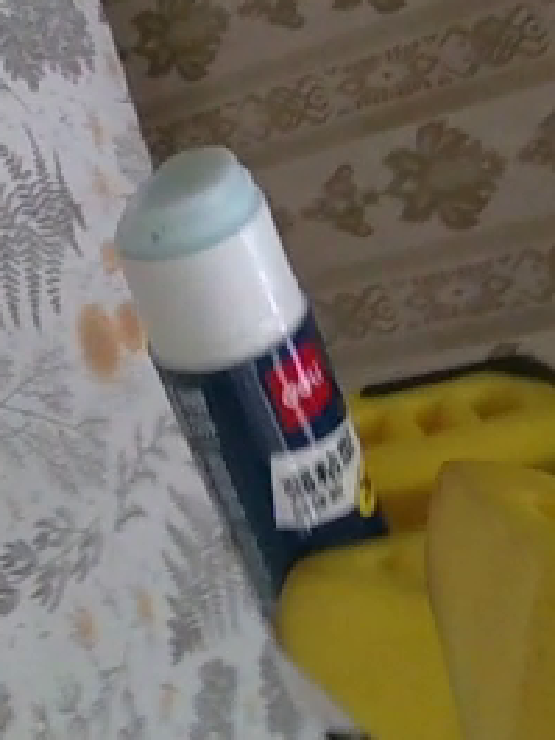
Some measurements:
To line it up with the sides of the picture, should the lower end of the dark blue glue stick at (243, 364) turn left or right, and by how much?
turn it left by 22°
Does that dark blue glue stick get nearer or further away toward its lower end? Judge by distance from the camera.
further away
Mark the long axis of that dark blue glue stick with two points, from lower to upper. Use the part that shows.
(332, 588) and (162, 160)
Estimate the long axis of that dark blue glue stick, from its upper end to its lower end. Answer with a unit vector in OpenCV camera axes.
[0.31, 0.84, 0.45]
